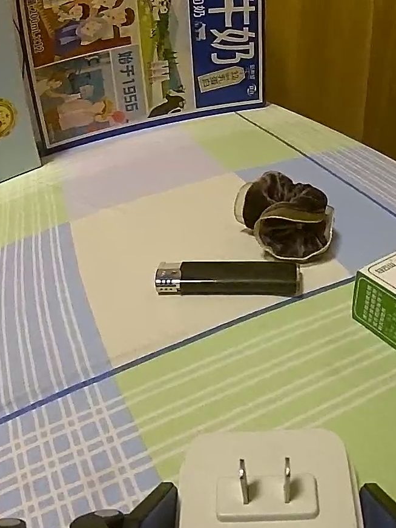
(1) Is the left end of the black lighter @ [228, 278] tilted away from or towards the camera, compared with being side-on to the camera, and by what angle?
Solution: Away by 5°.
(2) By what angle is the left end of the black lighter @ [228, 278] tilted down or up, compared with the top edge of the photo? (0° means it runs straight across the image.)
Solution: 0°.
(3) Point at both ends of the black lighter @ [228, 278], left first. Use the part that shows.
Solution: [154, 280] and [302, 279]
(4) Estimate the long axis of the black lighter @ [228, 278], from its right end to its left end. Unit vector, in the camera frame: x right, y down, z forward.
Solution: [-0.99, 0.01, 0.16]
